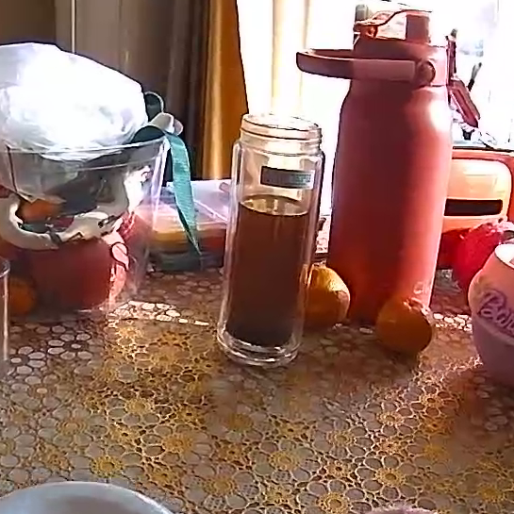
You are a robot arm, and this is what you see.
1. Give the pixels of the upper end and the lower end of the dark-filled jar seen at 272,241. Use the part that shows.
281,115 and 259,366
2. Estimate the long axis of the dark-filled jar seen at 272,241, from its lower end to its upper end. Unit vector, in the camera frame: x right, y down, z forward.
x=0.08, y=-0.91, z=-0.41
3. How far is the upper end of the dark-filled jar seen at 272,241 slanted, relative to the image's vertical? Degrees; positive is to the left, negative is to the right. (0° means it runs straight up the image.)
-5
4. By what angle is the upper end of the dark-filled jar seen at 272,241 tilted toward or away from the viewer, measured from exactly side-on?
23 deg toward the viewer
